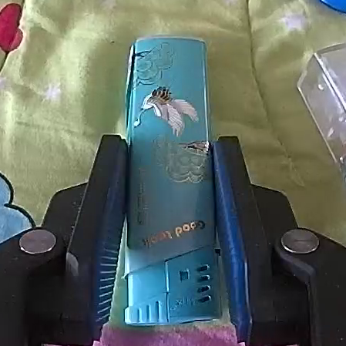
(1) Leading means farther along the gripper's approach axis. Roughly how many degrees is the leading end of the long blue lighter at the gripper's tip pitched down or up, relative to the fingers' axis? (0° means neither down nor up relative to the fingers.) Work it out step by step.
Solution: Ends: upper (162, 37); lower (175, 324)
Axis, lower to upper (right, down, forward): (-0.05, -0.96, 0.28)
Fingers: (-0.01, -0.54, 0.84)
Result: up by 41 deg
